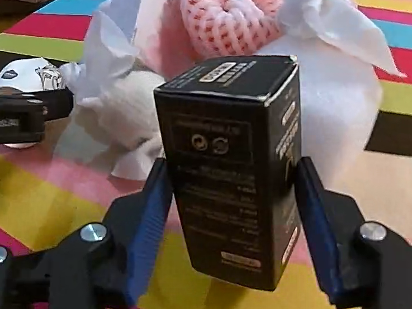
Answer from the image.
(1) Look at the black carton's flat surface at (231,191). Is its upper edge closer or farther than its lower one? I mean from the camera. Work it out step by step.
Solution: Normal (right, down, forward): (-0.46, 0.49, -0.74)
Result: Closer
